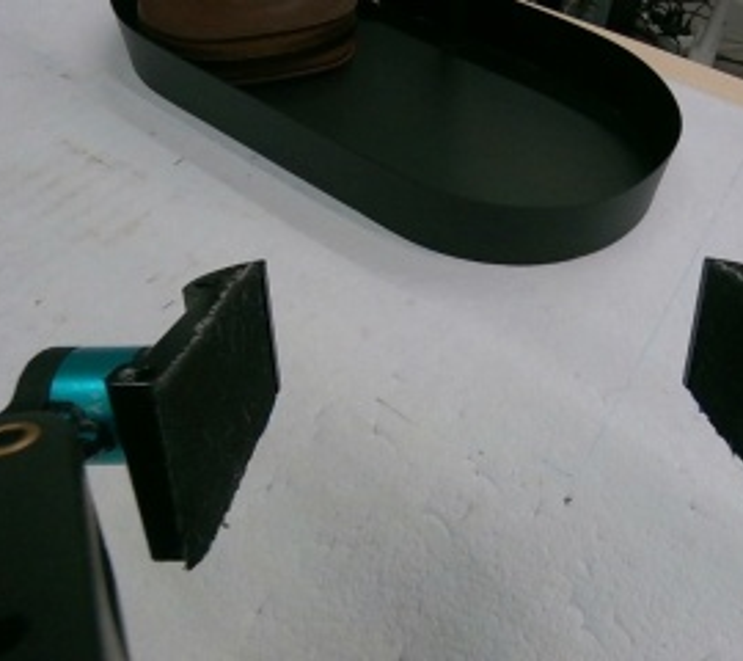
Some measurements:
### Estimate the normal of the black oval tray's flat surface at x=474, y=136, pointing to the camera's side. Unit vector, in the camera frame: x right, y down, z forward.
[-0.02, -0.61, -0.80]

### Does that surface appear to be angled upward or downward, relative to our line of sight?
Upward

